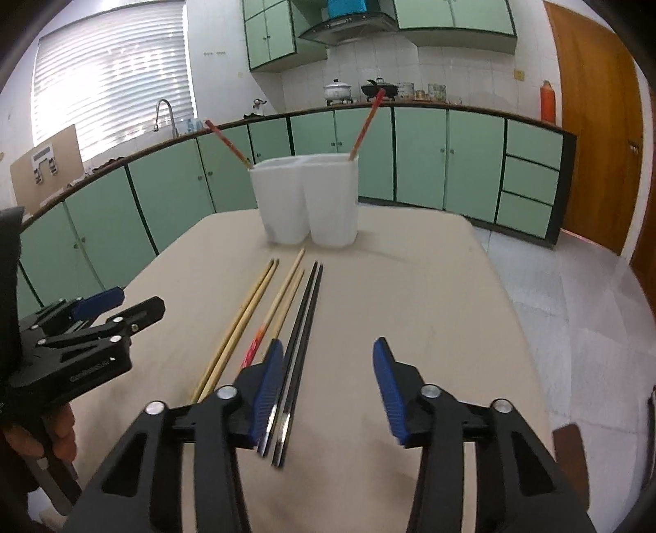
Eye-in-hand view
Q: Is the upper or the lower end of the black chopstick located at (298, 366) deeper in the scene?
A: The upper end.
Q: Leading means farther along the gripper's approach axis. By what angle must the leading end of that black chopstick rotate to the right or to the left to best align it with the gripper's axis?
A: Turn it 7° to the left.
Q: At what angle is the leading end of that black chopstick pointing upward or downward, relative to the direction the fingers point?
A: 22° upward.
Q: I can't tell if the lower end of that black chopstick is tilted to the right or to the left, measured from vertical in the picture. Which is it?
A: To the left.
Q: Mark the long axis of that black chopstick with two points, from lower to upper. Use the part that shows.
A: (276, 467) and (321, 264)
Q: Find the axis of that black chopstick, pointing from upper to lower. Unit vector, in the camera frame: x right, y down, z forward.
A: (-0.11, 0.55, -0.83)
